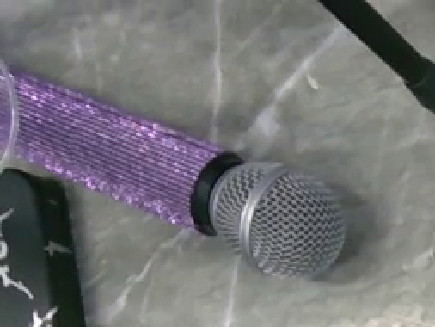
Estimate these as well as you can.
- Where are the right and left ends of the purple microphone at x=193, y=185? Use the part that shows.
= x=342, y=246 and x=0, y=106
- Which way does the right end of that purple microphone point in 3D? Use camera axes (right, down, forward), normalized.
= (0.72, 0.25, -0.64)
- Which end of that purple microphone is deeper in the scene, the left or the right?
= Left
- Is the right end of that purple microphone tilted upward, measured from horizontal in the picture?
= No
